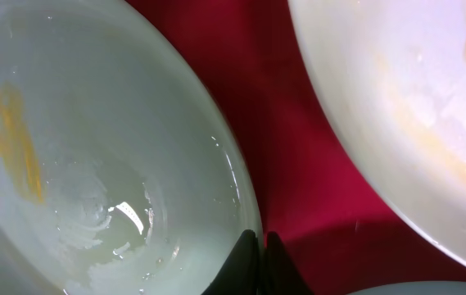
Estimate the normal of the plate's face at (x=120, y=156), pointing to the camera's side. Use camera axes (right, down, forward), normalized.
x=-0.32, y=0.32, z=-0.89

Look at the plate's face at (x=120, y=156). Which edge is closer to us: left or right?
Right

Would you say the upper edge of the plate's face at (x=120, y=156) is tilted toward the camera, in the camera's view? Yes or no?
Yes

